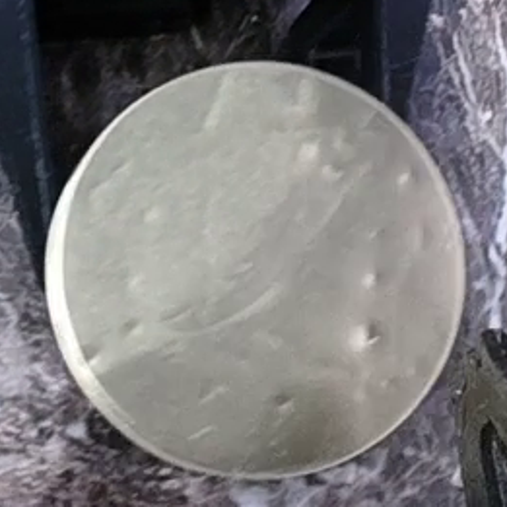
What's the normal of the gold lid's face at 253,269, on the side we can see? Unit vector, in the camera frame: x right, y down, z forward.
x=0.30, y=-0.13, z=-0.94
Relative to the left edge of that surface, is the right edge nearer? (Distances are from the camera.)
No
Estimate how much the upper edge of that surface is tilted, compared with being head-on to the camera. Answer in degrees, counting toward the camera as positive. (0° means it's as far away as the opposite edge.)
-6
